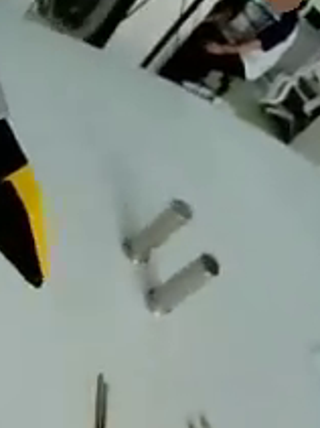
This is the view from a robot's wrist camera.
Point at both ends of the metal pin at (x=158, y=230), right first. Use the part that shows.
(x=188, y=204) and (x=128, y=257)
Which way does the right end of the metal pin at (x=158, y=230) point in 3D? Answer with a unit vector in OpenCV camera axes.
(0.63, -0.58, -0.52)
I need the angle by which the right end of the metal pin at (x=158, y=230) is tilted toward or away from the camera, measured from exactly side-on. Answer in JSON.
{"direction": "toward", "degrees": 33}
